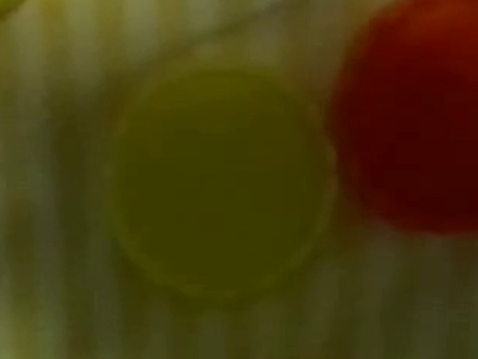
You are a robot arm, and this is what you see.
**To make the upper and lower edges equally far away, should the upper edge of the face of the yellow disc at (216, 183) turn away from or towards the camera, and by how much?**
Turn it away from the camera by 5 degrees.

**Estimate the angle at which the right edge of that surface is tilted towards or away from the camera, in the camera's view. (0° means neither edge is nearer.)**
Towards by 2 degrees.

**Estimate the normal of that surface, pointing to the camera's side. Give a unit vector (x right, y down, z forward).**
[-0.02, 0.09, -1.00]

